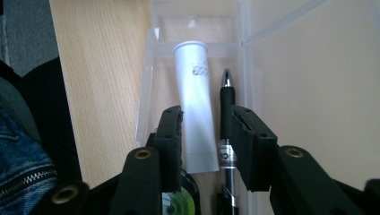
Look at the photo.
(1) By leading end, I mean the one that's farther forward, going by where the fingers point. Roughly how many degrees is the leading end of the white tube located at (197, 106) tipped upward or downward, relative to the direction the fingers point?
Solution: Up by 67 degrees
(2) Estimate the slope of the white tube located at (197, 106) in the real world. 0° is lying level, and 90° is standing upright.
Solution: 9 degrees
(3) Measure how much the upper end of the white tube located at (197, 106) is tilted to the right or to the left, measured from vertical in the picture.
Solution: Left by 6 degrees
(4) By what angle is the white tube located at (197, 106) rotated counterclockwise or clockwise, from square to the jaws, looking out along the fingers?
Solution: CCW by 7 degrees
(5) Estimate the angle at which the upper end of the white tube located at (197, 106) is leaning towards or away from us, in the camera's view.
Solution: Away by 7 degrees
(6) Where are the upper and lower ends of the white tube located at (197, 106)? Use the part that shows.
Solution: (190, 41) and (204, 171)
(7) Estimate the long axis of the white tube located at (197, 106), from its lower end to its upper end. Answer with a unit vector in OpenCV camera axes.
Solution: (-0.11, -0.99, 0.10)
